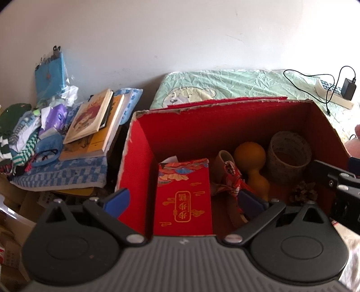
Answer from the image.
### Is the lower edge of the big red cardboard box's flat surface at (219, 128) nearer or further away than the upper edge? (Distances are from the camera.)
further away

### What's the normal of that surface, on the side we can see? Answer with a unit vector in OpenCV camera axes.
x=0.00, y=0.75, z=-0.66

